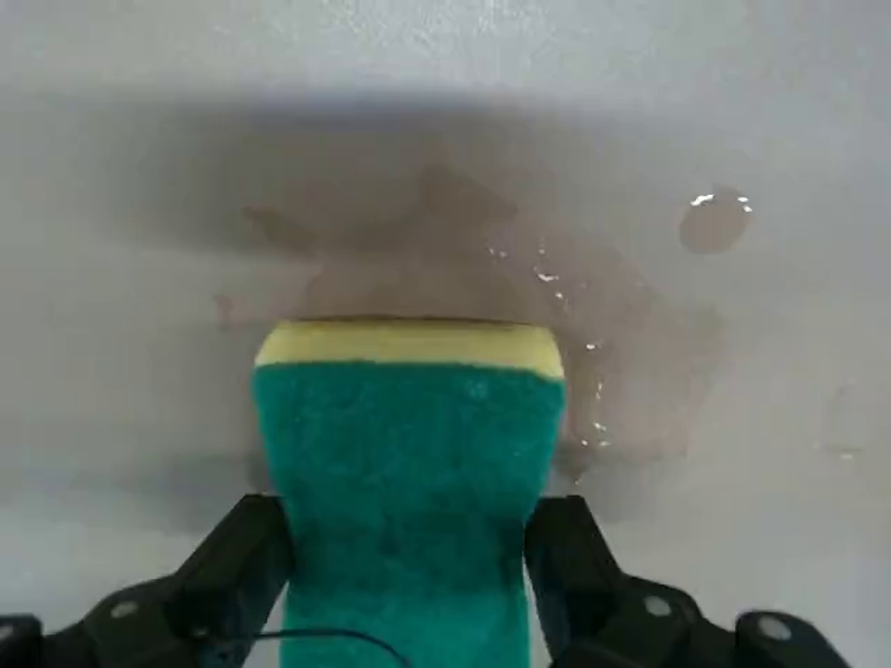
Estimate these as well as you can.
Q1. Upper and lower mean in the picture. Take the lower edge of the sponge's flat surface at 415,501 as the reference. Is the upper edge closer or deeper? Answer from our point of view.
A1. Closer

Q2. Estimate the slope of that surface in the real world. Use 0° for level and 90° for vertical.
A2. 9 degrees

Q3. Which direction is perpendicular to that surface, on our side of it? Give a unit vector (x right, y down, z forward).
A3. x=0.02, y=0.26, z=-0.97

